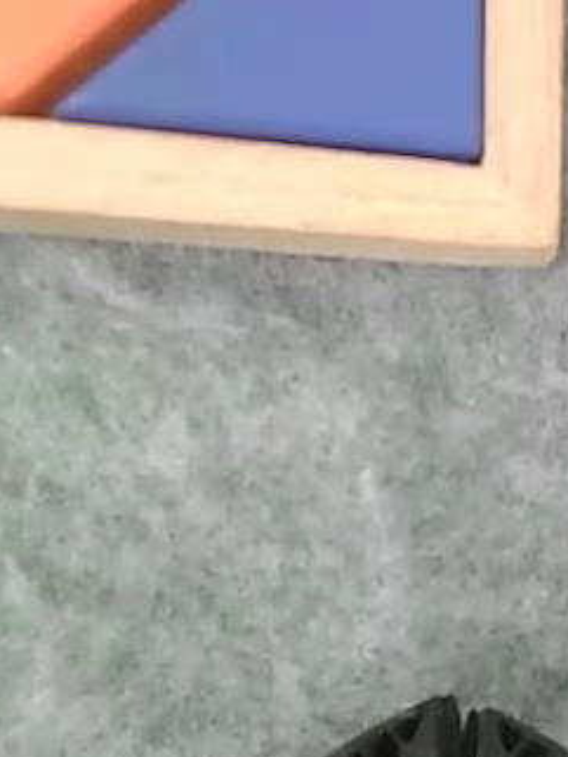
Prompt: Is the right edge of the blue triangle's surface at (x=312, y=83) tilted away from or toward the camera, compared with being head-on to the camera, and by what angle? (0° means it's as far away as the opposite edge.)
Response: 0 deg

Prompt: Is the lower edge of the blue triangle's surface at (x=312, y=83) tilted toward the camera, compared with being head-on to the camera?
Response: Yes

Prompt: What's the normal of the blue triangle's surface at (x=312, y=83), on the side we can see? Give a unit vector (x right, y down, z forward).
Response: [-0.05, -0.25, -0.97]

